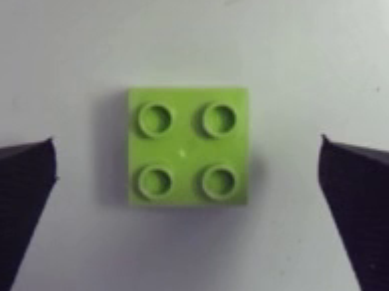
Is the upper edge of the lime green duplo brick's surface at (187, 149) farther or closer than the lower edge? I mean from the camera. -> Closer.
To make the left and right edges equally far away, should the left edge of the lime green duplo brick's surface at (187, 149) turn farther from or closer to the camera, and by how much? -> 0 degrees.
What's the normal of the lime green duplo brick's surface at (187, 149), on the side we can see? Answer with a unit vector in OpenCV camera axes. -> x=0.01, y=0.19, z=-0.98
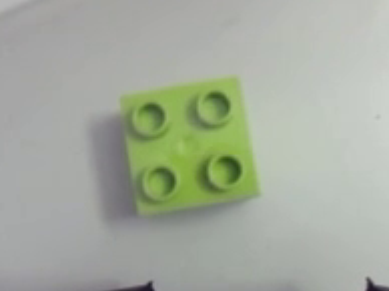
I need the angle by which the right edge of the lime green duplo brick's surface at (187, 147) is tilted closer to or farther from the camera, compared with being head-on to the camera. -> Closer by 3 degrees.
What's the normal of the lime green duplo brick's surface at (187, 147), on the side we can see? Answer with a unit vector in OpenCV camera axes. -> x=-0.03, y=-0.03, z=-1.00
